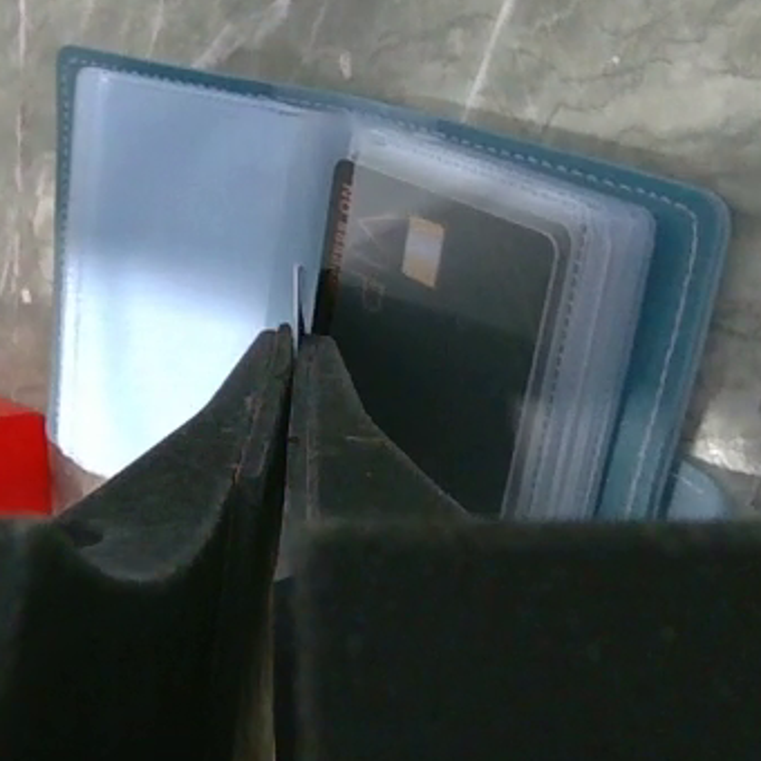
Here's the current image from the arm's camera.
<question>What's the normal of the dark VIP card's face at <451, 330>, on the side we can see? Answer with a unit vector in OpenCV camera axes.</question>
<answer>x=-0.67, y=0.14, z=-0.73</answer>
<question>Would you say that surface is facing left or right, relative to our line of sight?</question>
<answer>Left</answer>
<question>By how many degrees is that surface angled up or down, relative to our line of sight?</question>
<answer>Down by 8°</answer>
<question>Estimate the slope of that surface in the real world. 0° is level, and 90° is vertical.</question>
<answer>5°</answer>
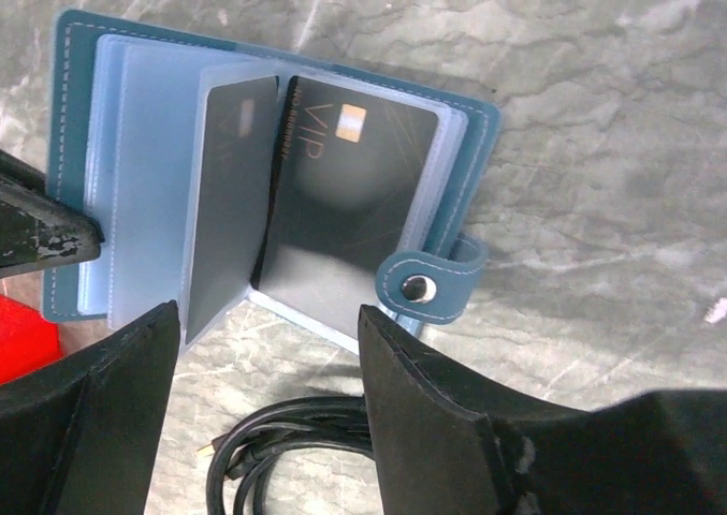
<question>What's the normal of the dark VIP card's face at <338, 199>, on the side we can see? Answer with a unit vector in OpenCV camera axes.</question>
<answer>x=-0.34, y=0.30, z=-0.89</answer>
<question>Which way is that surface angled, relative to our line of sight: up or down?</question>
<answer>Down</answer>
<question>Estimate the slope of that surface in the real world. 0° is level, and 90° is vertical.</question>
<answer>2°</answer>
